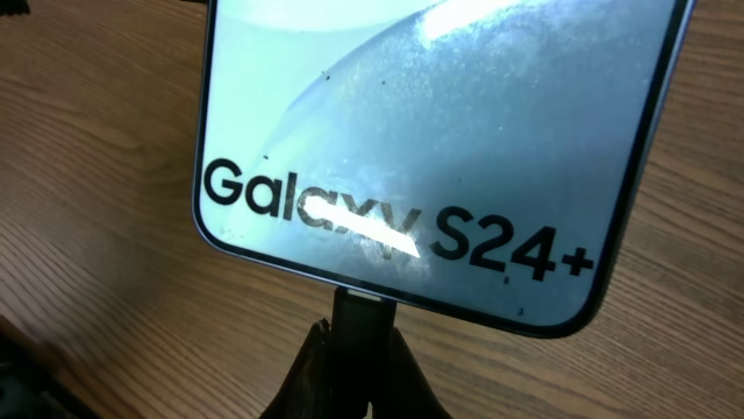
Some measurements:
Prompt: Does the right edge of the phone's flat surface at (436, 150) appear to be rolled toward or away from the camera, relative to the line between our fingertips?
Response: Toward.

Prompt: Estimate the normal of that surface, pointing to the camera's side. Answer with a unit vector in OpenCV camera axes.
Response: [-0.18, 0.17, -0.97]

